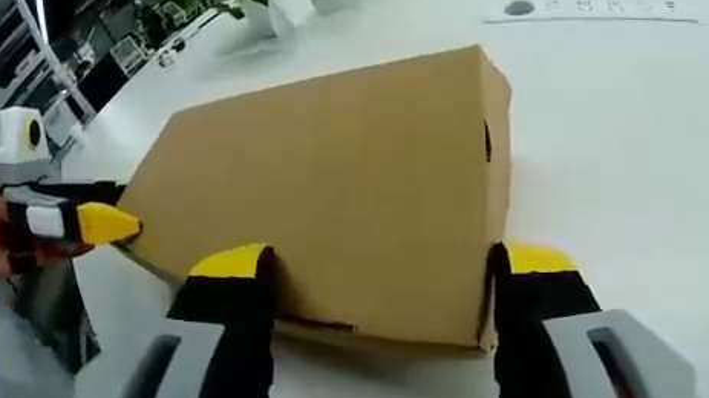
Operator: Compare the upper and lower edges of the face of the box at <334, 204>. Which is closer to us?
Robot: The lower edge
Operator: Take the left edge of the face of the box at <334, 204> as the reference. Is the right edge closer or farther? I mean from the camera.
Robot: Closer
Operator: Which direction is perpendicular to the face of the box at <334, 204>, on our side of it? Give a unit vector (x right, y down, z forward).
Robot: [-0.43, -0.48, -0.77]
